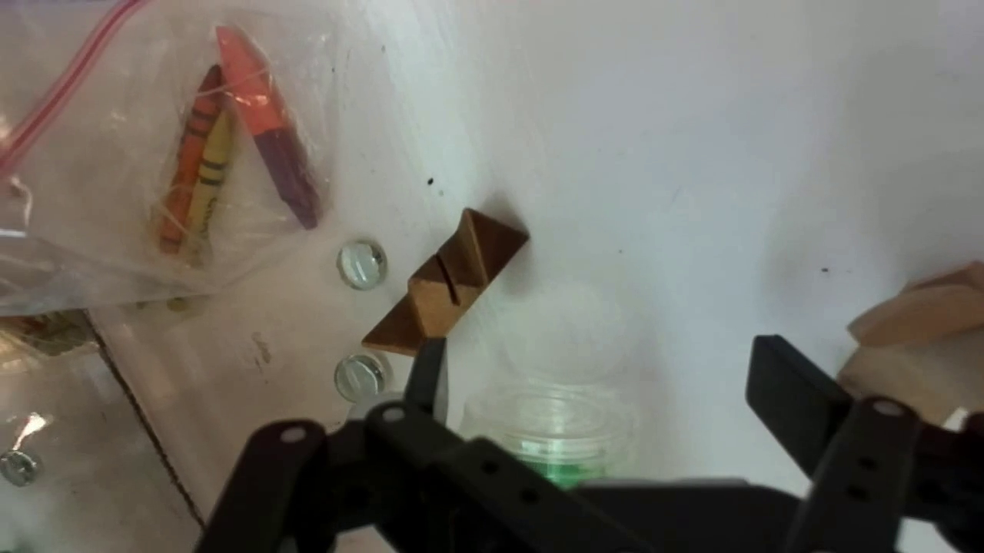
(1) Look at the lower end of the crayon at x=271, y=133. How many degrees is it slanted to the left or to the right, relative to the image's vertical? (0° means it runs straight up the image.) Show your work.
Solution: Ends: lower x=314, y=227; upper x=223, y=25
Result: right by 24°
